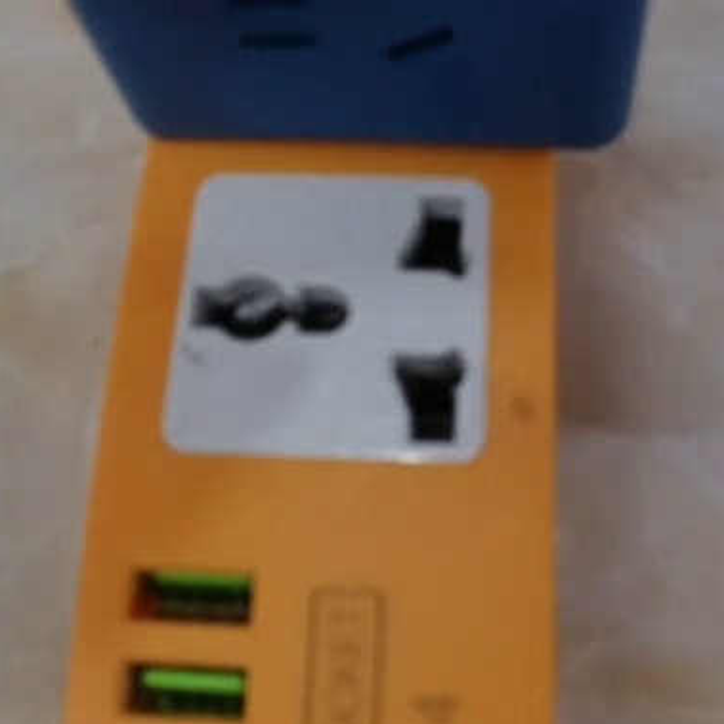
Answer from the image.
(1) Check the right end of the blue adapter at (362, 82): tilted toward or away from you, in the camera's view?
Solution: toward
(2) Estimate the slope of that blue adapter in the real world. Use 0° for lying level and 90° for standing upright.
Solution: 3°
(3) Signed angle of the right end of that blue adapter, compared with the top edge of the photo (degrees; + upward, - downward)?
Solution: 1
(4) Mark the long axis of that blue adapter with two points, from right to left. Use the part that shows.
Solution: (643, 87) and (76, 93)
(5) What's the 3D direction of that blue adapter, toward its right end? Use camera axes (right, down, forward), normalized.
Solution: [0.98, 0.03, -0.18]
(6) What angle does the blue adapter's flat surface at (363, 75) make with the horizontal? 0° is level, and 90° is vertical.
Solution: 85°
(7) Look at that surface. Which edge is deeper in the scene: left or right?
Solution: left
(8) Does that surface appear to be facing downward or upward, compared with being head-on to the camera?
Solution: down
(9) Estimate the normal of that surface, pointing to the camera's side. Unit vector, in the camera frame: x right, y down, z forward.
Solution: [-0.11, 0.88, -0.46]
